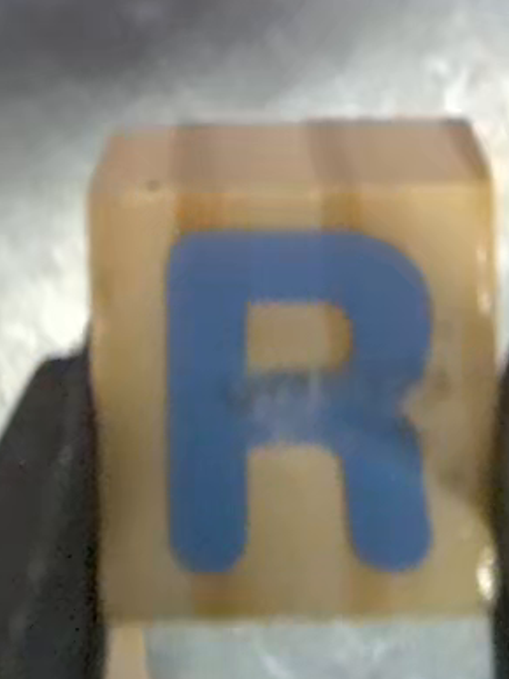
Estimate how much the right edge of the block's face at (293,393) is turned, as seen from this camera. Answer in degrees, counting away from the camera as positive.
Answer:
0
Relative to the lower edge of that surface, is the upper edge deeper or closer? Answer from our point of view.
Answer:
Closer.
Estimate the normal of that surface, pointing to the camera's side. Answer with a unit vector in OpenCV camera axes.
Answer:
x=-0.03, y=0.46, z=-0.89
